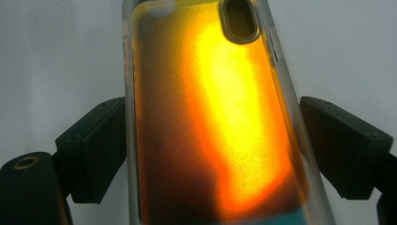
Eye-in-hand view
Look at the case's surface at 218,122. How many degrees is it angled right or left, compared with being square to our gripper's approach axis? right by 3 degrees
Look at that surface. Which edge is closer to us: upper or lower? lower
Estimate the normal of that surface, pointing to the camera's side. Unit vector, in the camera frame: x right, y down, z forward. (0.04, -0.31, -0.95)
